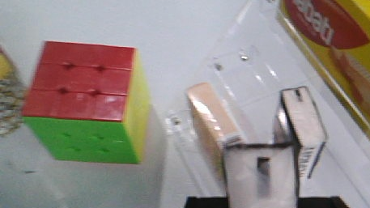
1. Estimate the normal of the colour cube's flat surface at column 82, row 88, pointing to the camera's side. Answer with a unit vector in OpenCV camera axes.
[-0.05, -0.54, -0.84]
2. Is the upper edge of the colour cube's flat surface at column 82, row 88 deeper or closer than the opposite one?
Deeper
